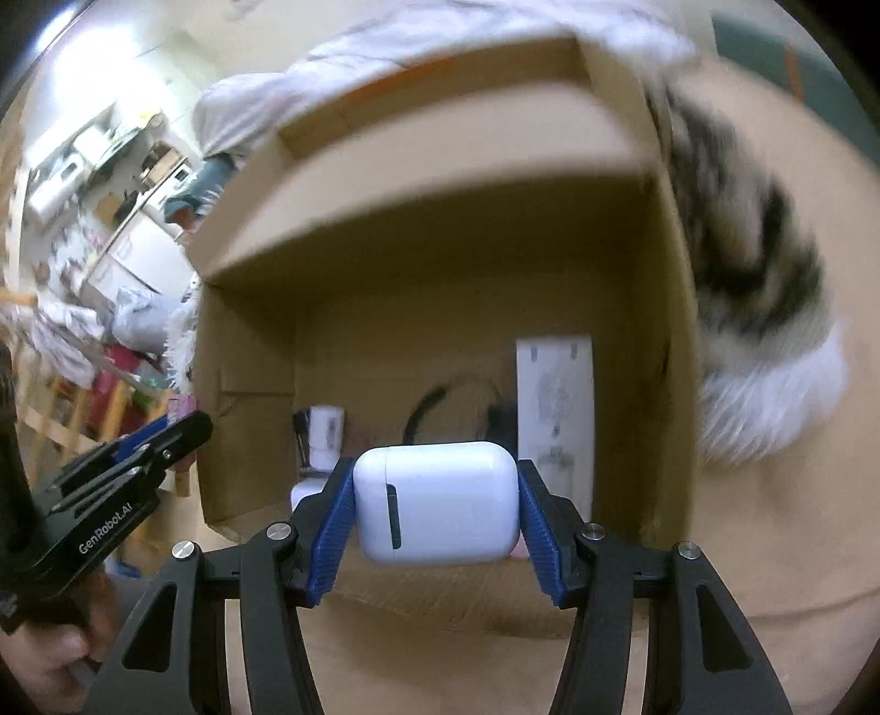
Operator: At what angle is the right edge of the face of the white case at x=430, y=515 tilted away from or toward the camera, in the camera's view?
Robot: Toward the camera by 5°
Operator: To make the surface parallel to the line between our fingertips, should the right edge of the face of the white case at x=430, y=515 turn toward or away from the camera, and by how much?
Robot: Turn it away from the camera by 4°
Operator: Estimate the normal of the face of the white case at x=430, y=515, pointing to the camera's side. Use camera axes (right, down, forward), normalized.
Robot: (-0.06, -0.19, -0.98)
